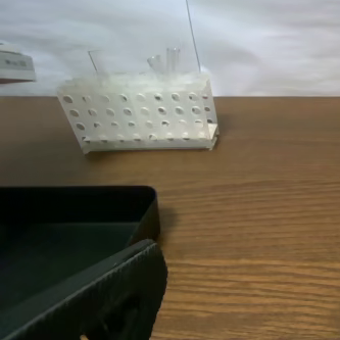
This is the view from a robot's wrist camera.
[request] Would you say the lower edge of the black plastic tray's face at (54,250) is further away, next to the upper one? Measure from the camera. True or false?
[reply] false
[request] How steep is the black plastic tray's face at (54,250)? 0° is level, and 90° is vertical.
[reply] 1 degree
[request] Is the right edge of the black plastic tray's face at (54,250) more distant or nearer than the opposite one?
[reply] nearer
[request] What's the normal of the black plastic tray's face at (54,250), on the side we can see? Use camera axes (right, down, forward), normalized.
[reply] x=-0.22, y=-0.81, z=-0.54
